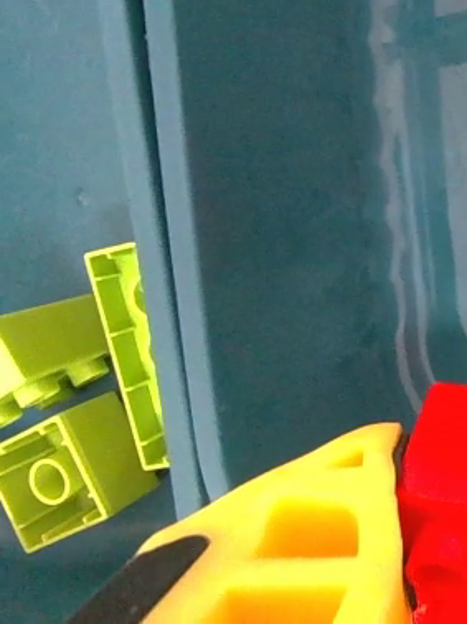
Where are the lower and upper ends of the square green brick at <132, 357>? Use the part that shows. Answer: <157, 470> and <107, 247>
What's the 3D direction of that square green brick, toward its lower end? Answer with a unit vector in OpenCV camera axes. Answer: x=0.22, y=0.97, z=0.09
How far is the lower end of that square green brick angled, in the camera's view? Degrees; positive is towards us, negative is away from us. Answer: -7
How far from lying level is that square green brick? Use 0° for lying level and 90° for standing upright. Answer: 0 deg
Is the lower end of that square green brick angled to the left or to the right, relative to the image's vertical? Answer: Right
